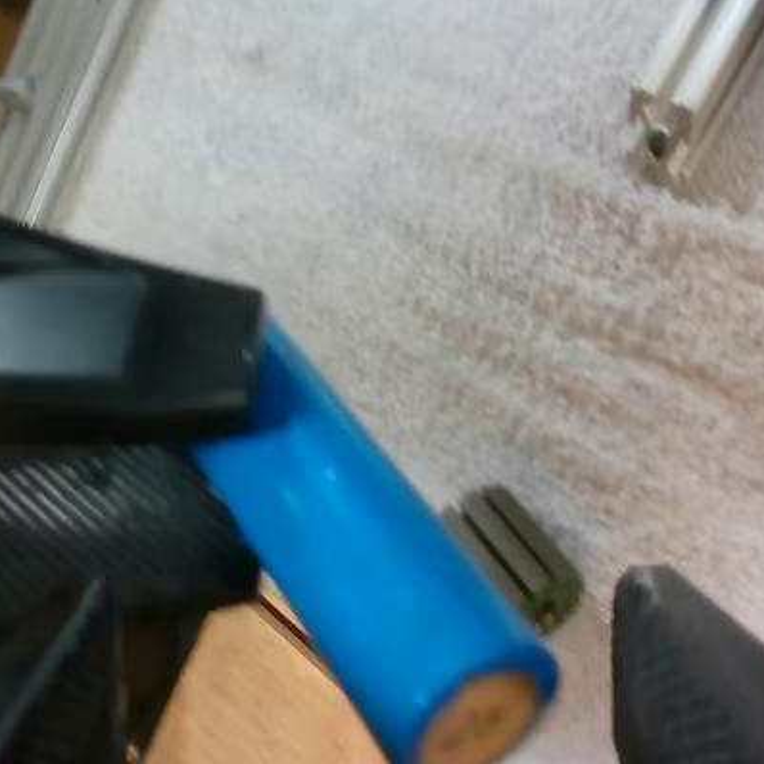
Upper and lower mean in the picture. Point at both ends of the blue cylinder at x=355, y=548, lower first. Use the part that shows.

x=487, y=761 and x=233, y=352

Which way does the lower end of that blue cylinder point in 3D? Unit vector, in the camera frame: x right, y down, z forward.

[0.47, 0.64, -0.61]

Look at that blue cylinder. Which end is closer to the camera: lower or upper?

Lower.

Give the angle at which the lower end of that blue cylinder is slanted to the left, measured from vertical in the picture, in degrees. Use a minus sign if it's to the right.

-32

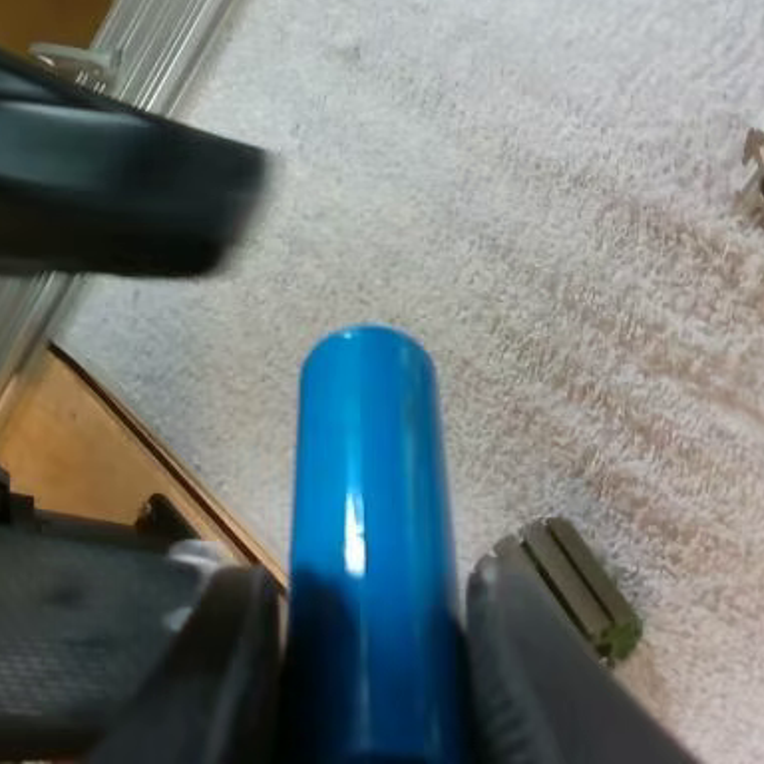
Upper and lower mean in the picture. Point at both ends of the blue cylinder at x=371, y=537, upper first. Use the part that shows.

x=365, y=327 and x=378, y=763

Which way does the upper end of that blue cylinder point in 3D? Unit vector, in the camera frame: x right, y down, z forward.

[-0.03, -0.63, 0.78]

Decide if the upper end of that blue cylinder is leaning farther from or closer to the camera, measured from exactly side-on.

Farther.

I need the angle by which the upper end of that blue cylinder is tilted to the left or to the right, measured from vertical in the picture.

2 degrees left.

